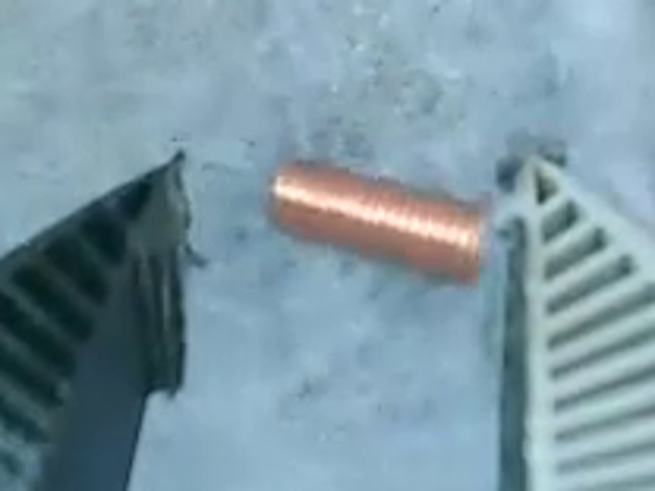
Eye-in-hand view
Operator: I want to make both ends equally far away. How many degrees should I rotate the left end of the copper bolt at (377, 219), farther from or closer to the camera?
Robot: turn it 11 deg closer to the camera
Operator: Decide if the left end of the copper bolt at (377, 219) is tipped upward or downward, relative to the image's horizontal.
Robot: upward
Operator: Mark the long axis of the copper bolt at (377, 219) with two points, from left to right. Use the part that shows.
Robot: (270, 189) and (486, 249)
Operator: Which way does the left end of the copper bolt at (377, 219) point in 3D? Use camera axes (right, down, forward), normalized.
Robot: x=-0.94, y=-0.26, z=0.21
